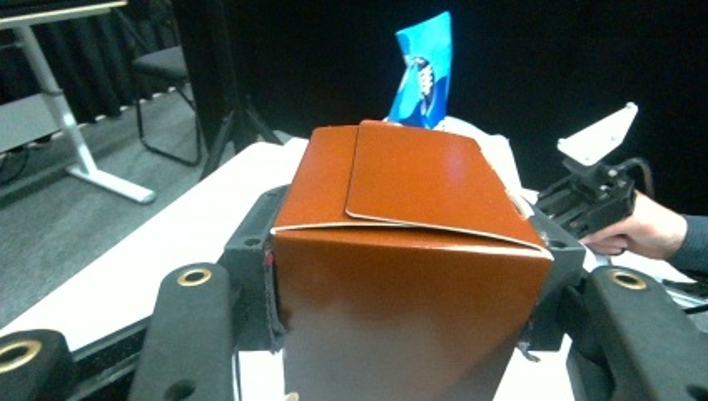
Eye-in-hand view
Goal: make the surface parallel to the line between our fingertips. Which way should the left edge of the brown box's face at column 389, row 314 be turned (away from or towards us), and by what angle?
Turn it towards us by 2 degrees
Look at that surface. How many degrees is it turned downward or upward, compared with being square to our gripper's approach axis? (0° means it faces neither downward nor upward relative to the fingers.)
Down by 10 degrees
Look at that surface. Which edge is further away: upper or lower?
Lower
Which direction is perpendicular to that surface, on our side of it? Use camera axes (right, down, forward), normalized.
(-0.04, 0.46, -0.89)
